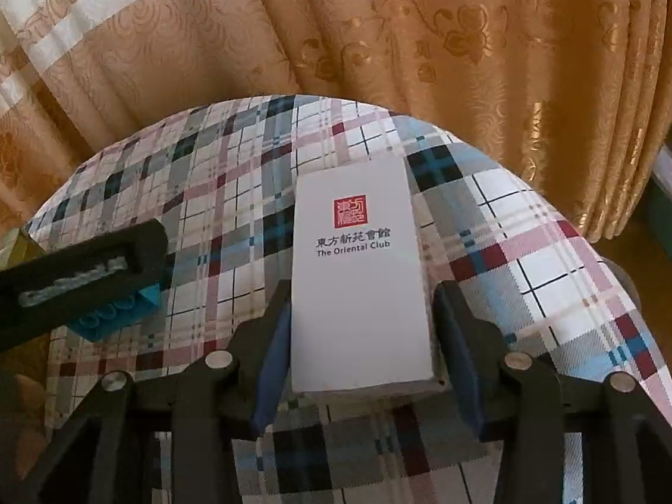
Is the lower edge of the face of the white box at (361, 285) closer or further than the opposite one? Closer.
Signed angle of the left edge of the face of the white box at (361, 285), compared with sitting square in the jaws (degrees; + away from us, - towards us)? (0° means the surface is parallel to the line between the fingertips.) 9
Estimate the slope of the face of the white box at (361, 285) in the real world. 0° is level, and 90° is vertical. 13°.
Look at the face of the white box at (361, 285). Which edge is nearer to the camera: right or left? Right.
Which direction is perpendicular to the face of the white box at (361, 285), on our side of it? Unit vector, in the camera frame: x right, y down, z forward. (-0.22, -0.38, -0.90)
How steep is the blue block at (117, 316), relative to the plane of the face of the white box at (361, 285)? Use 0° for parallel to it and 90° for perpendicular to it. 3°.
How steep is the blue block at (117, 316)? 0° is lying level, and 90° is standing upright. 8°.
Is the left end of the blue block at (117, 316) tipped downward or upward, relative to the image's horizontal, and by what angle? Down by 24°.
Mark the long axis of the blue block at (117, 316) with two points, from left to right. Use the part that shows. (72, 336) and (163, 295)
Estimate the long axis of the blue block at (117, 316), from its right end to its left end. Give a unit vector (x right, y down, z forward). (-0.90, 0.43, -0.01)
